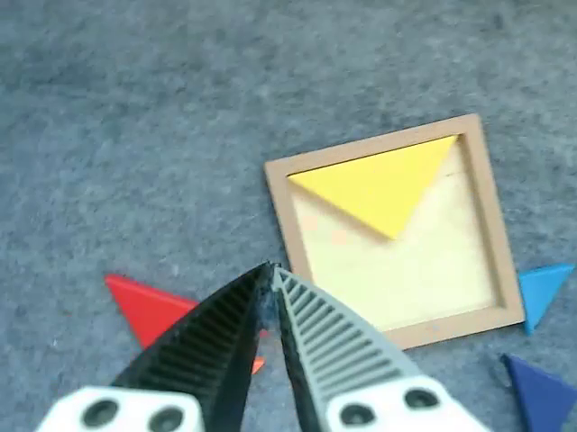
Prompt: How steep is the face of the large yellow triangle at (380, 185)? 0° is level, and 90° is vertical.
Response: 1 degree

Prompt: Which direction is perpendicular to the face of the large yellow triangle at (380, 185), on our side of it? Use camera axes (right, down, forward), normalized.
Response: x=0.02, y=0.05, z=-1.00

